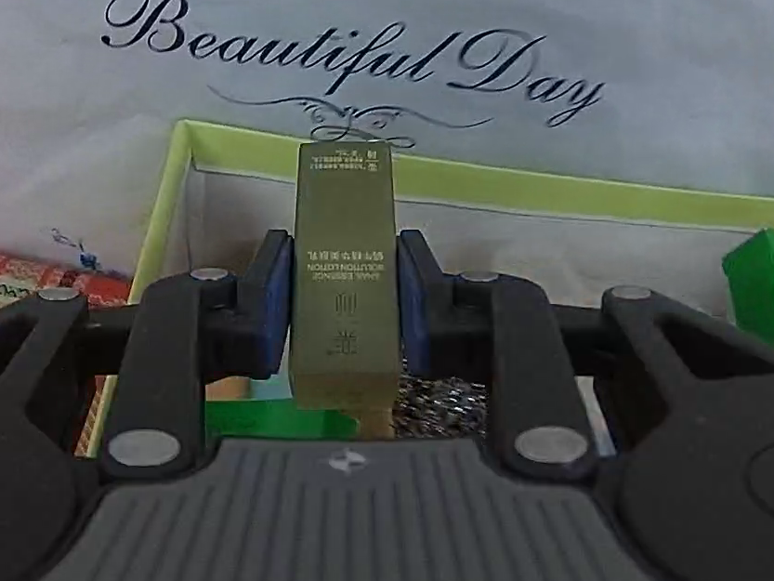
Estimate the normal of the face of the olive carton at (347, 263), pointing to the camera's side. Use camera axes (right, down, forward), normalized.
[0.06, -0.40, -0.91]
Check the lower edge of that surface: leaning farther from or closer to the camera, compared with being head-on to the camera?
closer
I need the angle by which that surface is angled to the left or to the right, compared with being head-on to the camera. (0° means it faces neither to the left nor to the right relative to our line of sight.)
right by 1 deg
